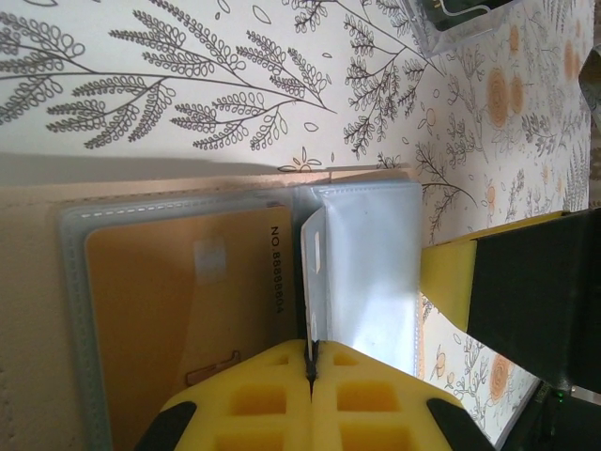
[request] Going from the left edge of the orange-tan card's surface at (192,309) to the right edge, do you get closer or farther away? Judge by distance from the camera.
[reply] farther away
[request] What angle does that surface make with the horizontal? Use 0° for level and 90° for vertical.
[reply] 2°
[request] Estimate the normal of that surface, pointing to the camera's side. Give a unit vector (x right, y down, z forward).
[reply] x=0.66, y=0.04, z=-0.75
